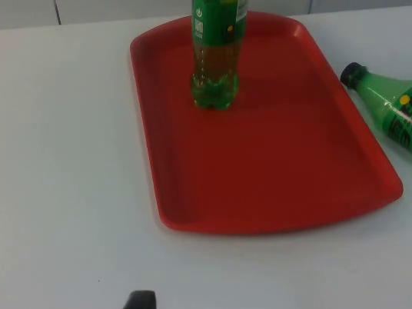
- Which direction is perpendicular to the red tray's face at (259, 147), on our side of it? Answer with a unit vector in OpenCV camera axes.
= (0.04, -0.70, -0.71)
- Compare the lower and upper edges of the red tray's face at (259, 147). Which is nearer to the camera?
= lower
